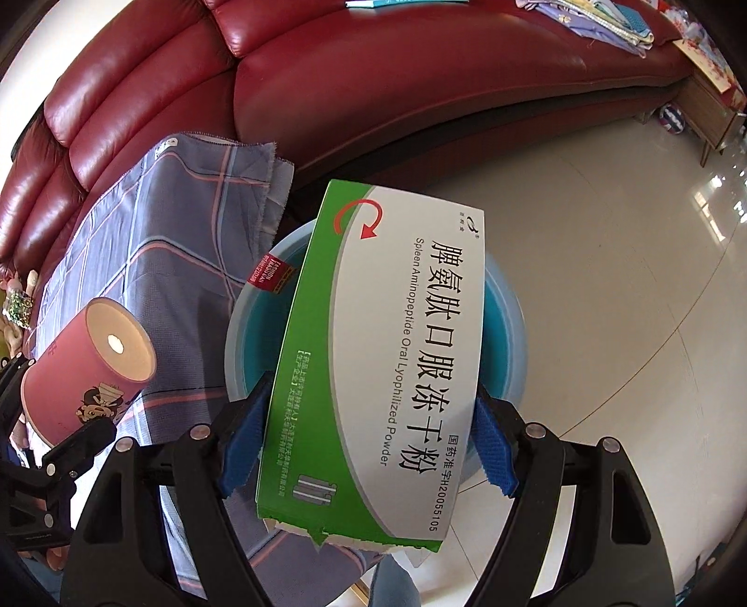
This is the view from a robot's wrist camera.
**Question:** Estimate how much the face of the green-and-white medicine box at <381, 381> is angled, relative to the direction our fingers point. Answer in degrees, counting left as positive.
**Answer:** 1

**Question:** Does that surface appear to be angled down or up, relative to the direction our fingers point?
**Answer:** up

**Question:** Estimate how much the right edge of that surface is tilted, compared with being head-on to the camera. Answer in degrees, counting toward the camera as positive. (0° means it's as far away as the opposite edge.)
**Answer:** -2

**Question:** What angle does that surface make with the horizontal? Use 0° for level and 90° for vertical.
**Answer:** 12 degrees

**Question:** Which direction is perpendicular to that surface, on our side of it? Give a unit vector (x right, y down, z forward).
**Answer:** [0.01, -0.29, -0.96]

